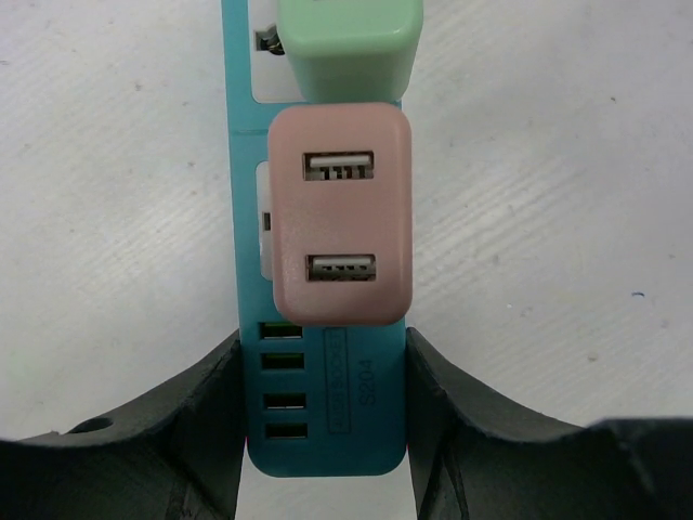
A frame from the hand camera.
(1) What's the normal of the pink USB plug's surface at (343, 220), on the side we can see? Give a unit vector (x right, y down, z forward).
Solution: x=-0.03, y=0.10, z=-0.99
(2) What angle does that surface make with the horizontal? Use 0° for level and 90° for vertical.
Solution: 5 deg
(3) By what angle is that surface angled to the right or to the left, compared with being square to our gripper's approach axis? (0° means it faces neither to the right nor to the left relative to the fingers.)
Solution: to the left by 2 deg
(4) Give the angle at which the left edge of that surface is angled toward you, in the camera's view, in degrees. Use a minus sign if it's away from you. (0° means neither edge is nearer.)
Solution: -2
